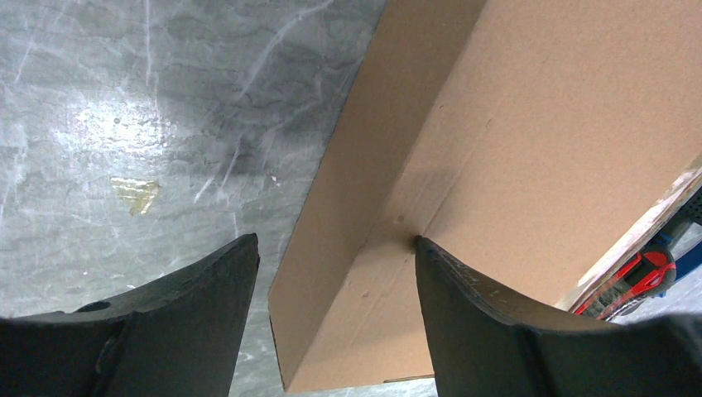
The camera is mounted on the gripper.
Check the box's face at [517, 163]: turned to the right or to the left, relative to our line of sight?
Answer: Right.
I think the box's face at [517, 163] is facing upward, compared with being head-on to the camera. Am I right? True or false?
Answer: False.
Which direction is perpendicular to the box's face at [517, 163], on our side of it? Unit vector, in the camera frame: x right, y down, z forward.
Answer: [0.32, 0.55, -0.77]
